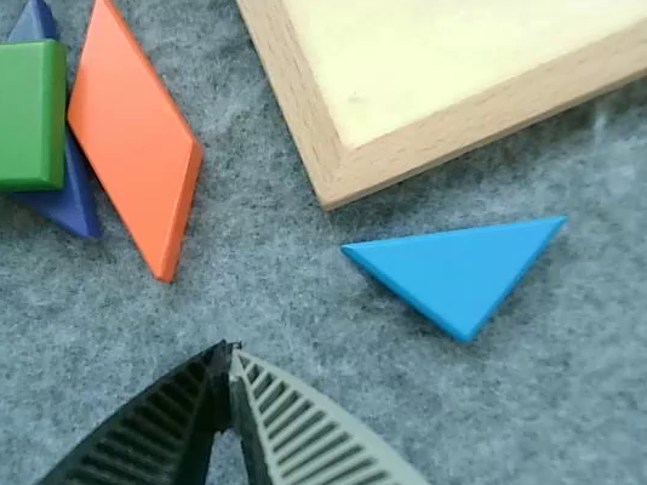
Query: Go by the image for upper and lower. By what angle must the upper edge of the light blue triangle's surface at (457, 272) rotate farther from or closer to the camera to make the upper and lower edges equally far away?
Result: turn it closer to the camera by 5°
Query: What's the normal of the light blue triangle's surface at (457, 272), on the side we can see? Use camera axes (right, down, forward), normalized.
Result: (-0.10, -0.13, -0.99)
